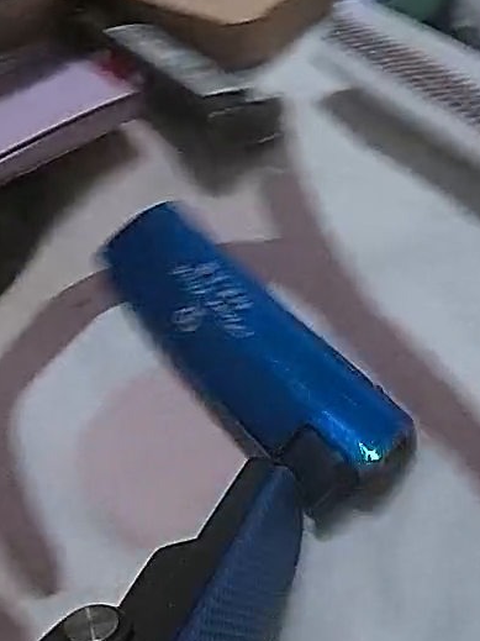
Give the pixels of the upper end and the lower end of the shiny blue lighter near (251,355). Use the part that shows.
(126,223) and (384,481)
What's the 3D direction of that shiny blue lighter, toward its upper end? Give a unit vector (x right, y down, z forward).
x=-0.56, y=-0.54, z=0.63
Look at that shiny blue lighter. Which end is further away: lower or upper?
Upper
